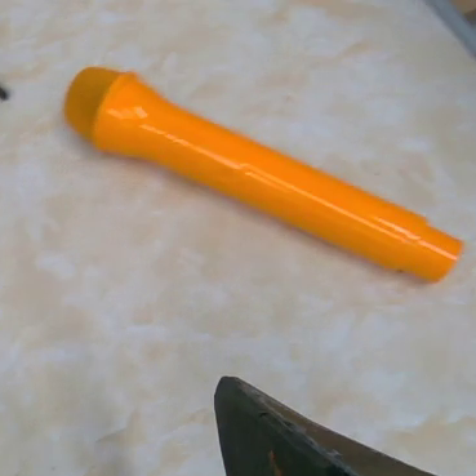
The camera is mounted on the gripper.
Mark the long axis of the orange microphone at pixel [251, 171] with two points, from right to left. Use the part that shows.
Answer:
[451, 268] and [70, 86]
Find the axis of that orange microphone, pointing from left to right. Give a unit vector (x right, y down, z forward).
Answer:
[0.88, 0.47, -0.05]
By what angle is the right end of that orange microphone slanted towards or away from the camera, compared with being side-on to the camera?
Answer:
Towards the camera by 5 degrees.
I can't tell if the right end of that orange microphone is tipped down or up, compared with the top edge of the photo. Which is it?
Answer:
Down.
